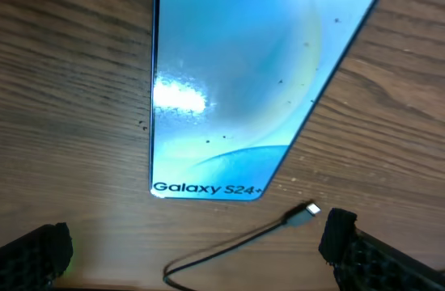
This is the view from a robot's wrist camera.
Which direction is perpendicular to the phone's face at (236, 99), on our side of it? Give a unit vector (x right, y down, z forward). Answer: (0.14, 0.72, -0.68)
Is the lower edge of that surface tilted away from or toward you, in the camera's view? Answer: away from me
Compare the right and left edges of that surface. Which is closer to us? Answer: the left edge
